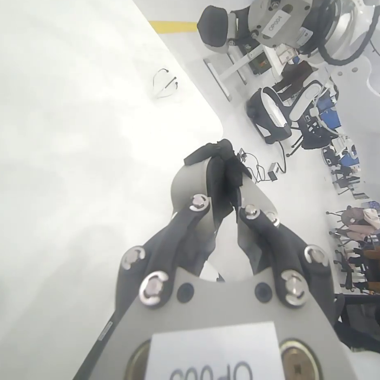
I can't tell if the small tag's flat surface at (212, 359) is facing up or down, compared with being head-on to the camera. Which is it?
up

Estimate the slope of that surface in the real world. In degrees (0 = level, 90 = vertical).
54 degrees

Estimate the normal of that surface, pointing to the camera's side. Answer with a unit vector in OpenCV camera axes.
x=-0.10, y=-0.75, z=-0.65

